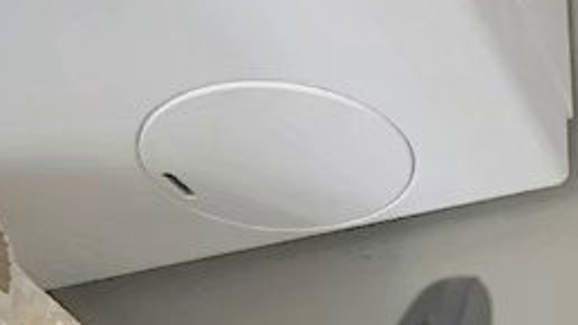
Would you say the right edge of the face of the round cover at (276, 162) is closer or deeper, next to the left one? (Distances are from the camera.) closer
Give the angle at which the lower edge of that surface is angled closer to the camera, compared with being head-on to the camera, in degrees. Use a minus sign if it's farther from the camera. -58
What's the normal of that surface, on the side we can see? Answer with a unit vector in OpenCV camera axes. (-0.10, 0.84, -0.53)
